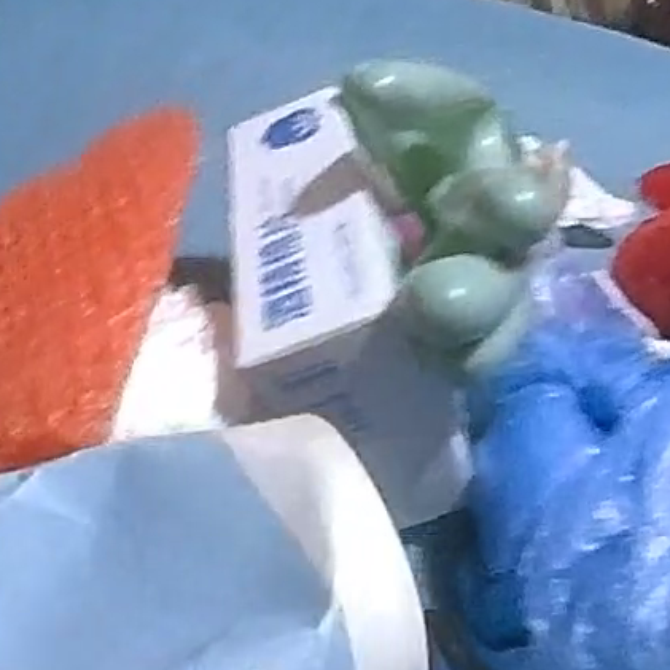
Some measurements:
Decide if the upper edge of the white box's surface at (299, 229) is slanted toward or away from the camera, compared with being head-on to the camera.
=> away
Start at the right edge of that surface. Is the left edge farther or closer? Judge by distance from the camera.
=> farther
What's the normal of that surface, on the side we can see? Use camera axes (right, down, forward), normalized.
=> (-0.29, -0.74, -0.61)
